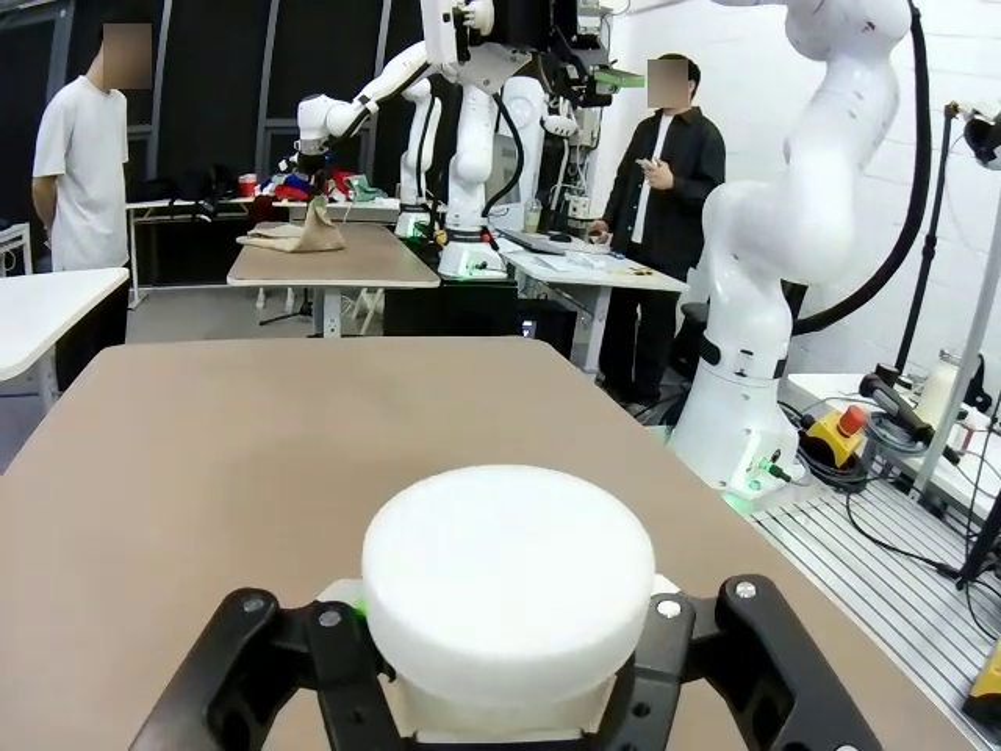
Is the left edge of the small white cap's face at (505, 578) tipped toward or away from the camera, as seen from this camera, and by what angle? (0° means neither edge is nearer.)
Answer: 1° away.
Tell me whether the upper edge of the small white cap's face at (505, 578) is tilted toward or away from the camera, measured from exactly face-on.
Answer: Away.
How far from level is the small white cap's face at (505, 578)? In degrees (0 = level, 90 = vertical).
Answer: 11°.
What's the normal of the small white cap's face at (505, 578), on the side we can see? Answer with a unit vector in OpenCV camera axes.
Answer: x=-0.01, y=-0.87, z=-0.49
